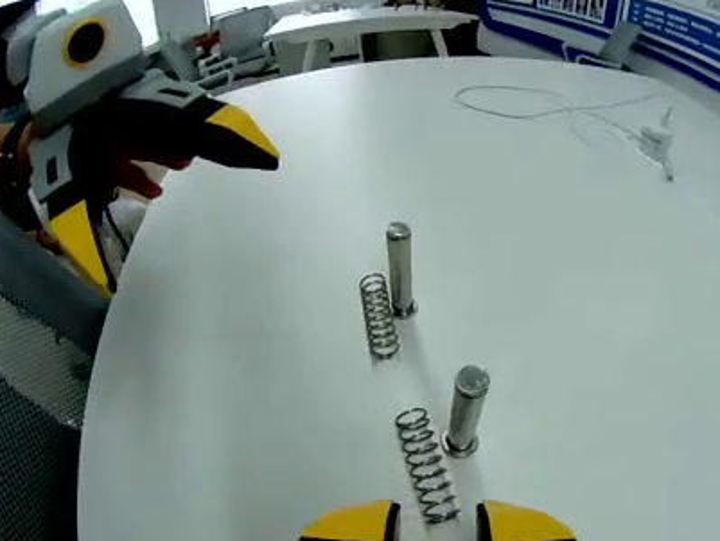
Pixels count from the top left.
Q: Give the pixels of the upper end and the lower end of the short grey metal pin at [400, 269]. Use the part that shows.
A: [398, 221] and [403, 317]
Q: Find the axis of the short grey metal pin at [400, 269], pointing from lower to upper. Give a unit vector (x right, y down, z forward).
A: [-0.12, -0.72, -0.69]
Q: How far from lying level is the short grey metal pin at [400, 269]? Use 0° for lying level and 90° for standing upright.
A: 89°
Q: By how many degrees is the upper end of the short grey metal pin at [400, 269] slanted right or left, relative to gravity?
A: 0°
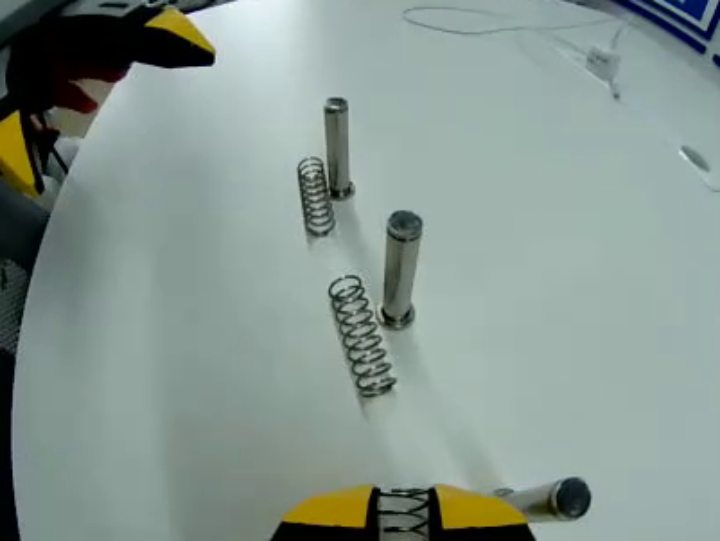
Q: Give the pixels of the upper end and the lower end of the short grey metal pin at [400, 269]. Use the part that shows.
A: [406, 210] and [393, 328]
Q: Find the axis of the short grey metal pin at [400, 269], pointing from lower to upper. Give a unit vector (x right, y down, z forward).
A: [-0.02, -0.61, -0.79]
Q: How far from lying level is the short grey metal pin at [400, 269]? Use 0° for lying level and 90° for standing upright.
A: 89°
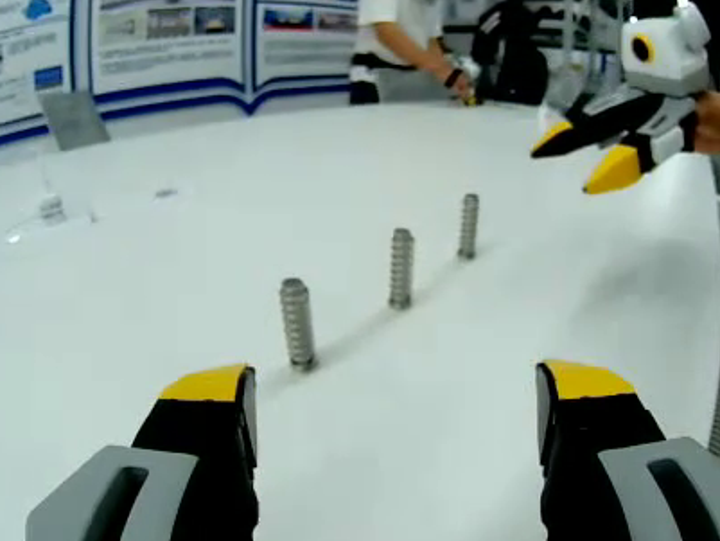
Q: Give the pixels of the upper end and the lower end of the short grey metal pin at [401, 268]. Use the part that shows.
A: [403, 229] and [399, 308]
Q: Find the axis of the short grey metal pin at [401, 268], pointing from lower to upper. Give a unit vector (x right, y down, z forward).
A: [0.00, -0.85, -0.53]
